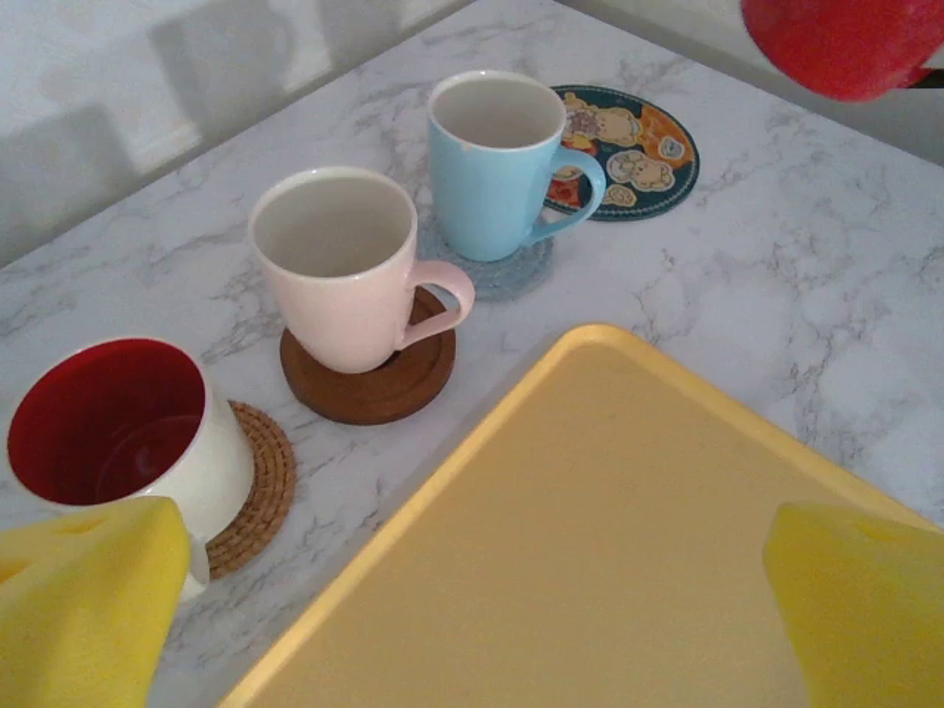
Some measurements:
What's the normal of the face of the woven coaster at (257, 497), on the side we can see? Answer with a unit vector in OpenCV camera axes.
(0.07, -0.55, -0.83)
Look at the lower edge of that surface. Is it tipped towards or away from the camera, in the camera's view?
Towards
